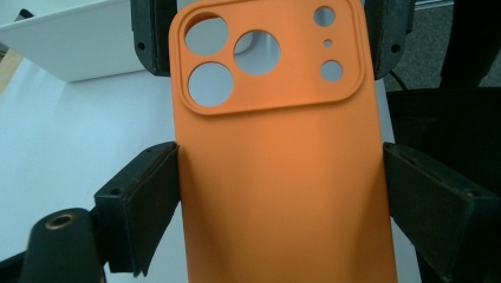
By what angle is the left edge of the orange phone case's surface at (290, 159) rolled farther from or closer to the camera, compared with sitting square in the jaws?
farther by 5°
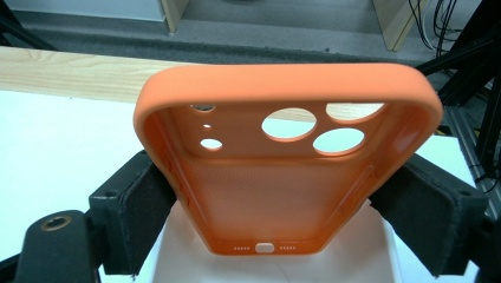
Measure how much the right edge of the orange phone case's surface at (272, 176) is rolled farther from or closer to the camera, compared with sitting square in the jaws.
closer by 1°
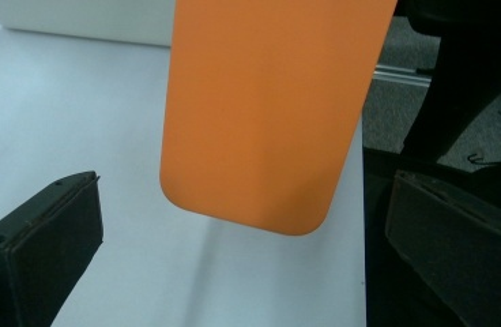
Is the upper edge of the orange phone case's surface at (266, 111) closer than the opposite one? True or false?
true
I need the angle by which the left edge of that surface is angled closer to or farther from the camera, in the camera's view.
farther by 3°
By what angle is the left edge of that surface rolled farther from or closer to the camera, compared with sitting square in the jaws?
farther by 13°
